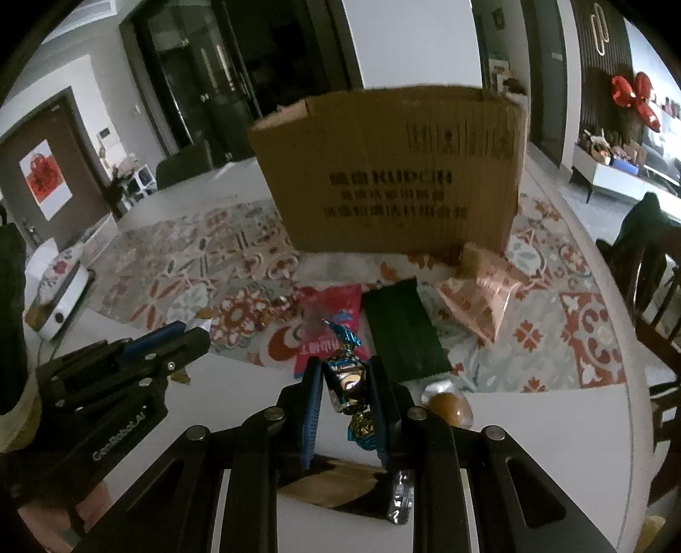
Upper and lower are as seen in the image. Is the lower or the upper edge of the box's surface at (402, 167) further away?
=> The lower edge.
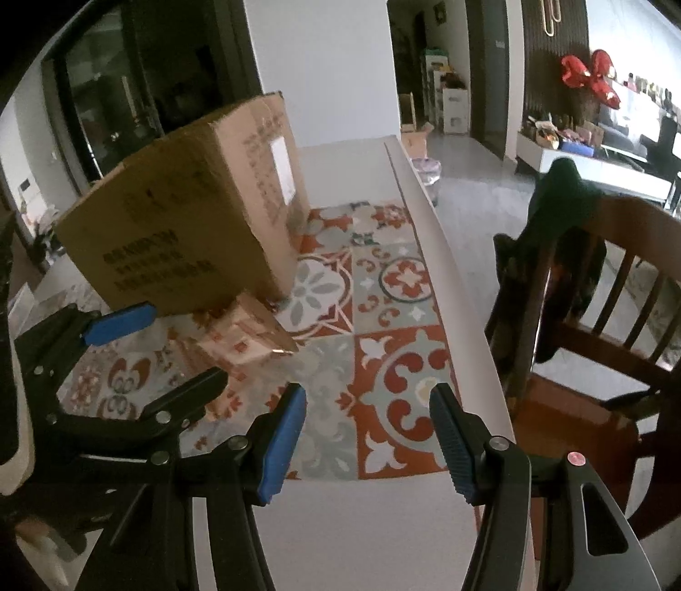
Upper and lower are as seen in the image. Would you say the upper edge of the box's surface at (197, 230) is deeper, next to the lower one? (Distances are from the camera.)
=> Nope.
